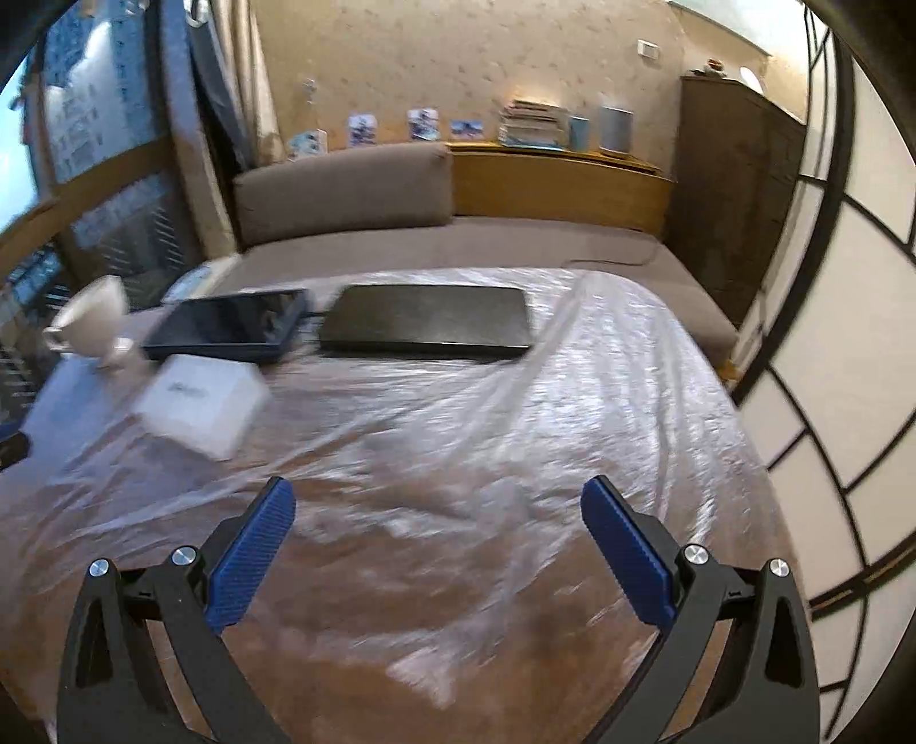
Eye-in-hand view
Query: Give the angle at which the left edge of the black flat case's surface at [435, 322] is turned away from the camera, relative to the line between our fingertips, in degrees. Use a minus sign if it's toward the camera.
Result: 2
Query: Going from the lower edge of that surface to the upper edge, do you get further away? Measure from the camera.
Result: yes
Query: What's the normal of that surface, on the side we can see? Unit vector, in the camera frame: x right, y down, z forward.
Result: x=0.00, y=-0.71, z=-0.71
